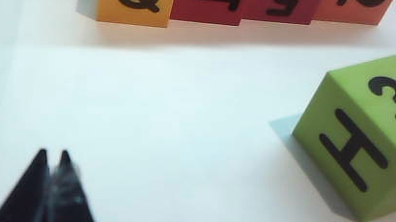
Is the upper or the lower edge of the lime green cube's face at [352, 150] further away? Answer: the lower edge
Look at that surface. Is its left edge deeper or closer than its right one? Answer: deeper
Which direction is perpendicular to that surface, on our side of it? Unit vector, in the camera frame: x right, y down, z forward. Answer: (-0.87, 0.25, -0.44)
